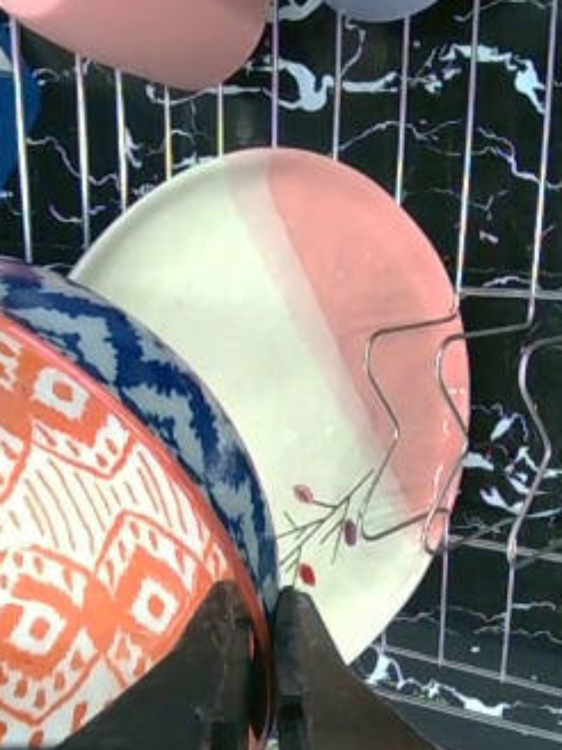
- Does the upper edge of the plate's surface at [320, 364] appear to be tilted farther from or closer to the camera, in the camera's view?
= Closer to the camera.
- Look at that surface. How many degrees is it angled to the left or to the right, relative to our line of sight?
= To the right by 40 degrees.
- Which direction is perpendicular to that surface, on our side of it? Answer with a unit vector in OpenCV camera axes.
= (0.59, 0.18, -0.78)
